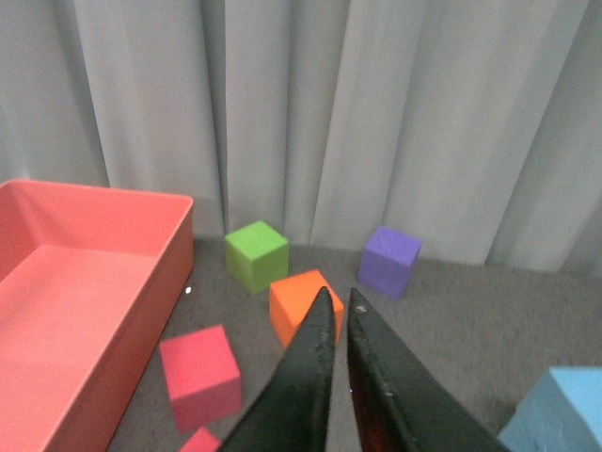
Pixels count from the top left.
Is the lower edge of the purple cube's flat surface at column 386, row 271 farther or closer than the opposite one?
Farther.
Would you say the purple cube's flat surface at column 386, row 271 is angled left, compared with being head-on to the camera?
Yes.
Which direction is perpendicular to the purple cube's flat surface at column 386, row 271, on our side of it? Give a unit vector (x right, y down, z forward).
x=-0.50, y=0.47, z=-0.73
